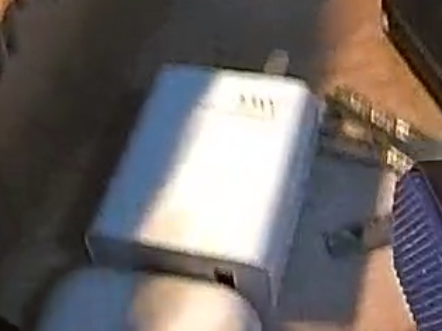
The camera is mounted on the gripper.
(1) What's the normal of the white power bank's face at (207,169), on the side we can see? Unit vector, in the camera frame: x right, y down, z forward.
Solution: x=-0.08, y=-0.59, z=-0.80
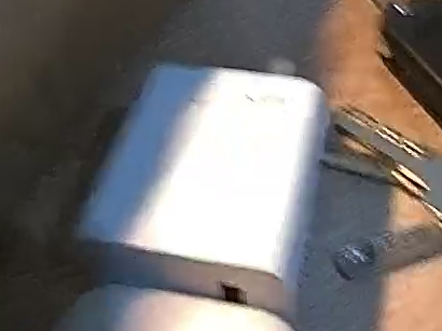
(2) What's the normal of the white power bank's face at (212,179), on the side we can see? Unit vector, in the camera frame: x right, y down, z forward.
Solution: x=-0.03, y=-0.68, z=-0.73
